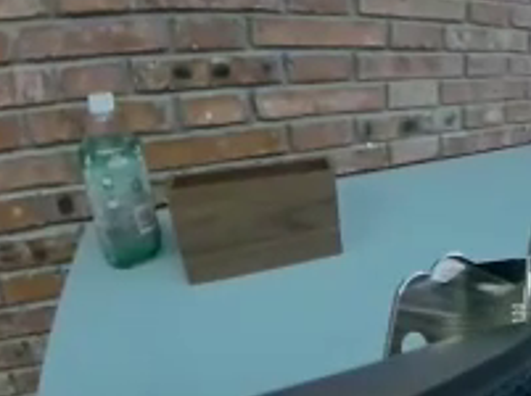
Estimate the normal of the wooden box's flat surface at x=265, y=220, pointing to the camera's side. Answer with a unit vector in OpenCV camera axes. [0.08, 0.33, -0.94]
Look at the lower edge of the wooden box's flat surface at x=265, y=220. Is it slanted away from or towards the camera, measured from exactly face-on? Away
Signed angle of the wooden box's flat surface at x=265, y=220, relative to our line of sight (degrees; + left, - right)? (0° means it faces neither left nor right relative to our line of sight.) -5
